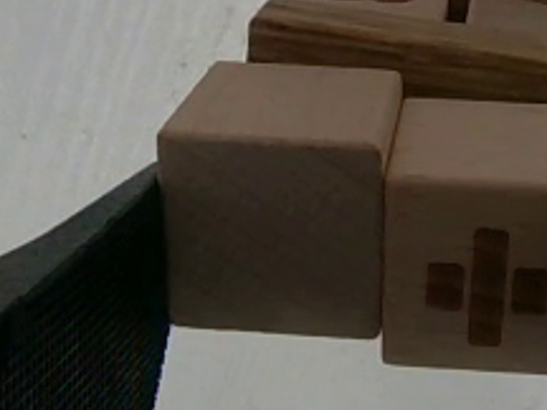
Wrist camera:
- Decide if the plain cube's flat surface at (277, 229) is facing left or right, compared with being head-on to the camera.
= left
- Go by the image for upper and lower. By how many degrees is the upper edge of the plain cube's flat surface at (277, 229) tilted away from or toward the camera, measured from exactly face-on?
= 26° toward
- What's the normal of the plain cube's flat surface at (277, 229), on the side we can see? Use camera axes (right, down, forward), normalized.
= [-0.19, 0.40, -0.89]
